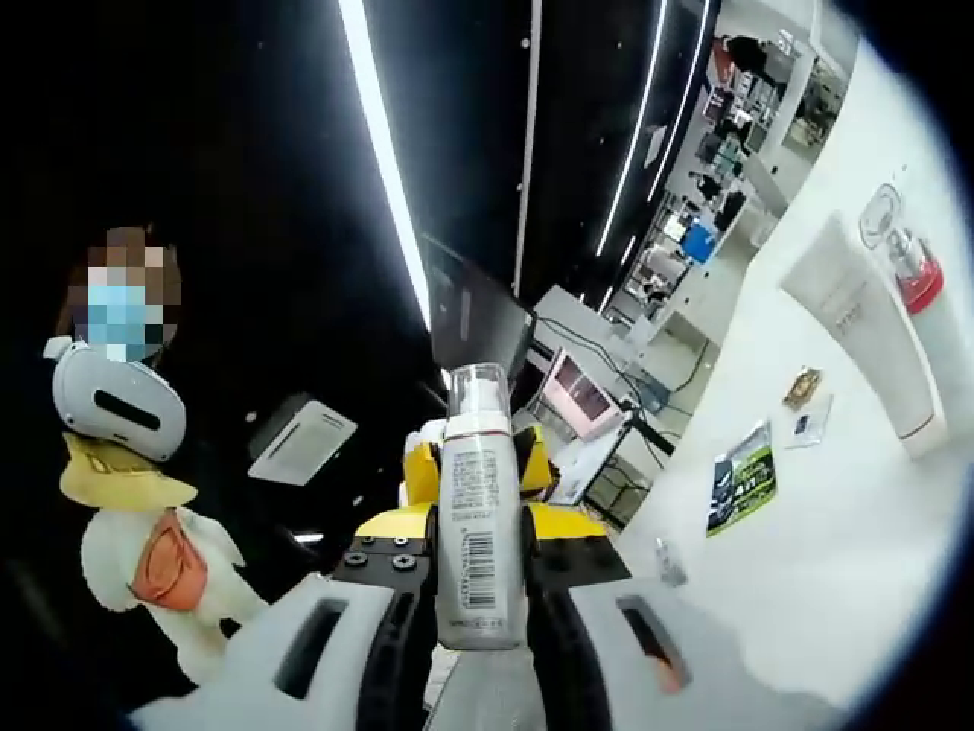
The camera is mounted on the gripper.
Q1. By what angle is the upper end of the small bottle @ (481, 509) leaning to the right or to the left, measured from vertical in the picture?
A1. 0 deg.

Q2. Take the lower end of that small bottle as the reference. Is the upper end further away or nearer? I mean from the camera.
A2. Further away.

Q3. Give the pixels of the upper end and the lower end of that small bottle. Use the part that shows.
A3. (481, 364) and (481, 649)

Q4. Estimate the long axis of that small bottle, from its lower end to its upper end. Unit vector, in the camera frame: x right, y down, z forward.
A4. [-0.01, -0.73, 0.68]

